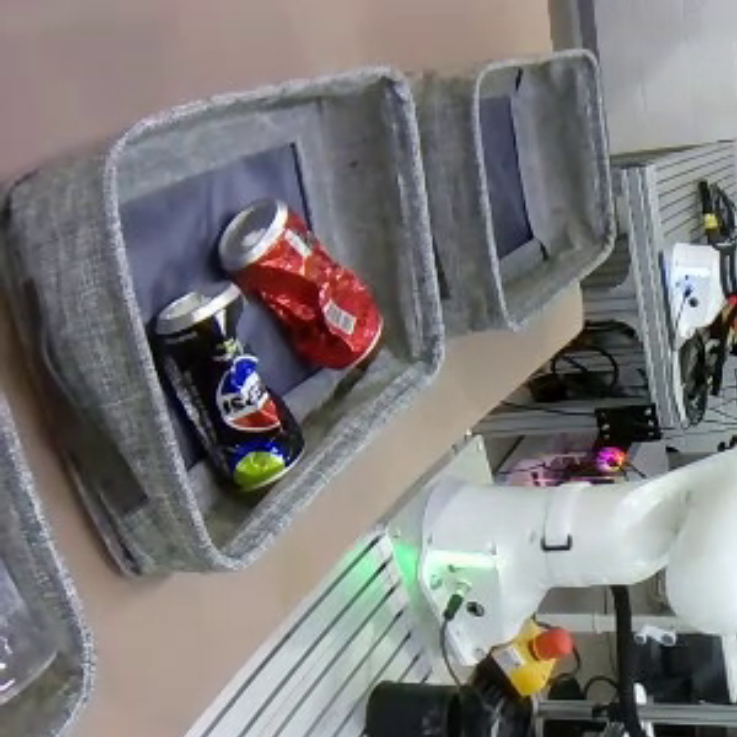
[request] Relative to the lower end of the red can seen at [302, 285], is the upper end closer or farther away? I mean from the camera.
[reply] closer
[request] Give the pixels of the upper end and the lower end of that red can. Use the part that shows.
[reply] [236, 215] and [369, 354]
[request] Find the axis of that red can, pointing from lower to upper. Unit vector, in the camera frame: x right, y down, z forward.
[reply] x=-0.52, y=-0.50, z=-0.70
